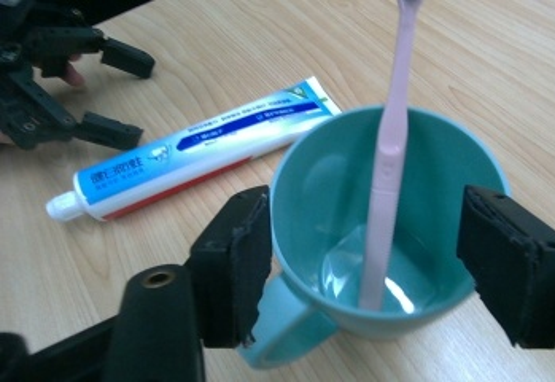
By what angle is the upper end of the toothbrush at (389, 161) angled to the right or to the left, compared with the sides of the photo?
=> to the right by 8°
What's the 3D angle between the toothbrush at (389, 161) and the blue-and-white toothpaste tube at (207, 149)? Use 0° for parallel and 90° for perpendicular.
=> 66°
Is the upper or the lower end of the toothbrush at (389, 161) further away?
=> the lower end
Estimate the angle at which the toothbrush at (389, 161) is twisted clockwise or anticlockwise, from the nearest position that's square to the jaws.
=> clockwise by 4°
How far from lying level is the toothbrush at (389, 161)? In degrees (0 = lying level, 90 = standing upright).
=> 48°
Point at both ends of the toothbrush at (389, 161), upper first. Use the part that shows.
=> (410, 0) and (369, 309)
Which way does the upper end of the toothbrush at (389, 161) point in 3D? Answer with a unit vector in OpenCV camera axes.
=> [0.03, -0.95, -0.32]
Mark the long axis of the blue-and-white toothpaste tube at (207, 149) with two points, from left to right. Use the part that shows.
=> (50, 216) and (333, 95)
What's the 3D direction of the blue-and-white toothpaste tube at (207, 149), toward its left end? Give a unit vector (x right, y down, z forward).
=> [-0.89, 0.44, -0.13]
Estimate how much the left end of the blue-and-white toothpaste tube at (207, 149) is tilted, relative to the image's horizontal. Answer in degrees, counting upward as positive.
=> -23
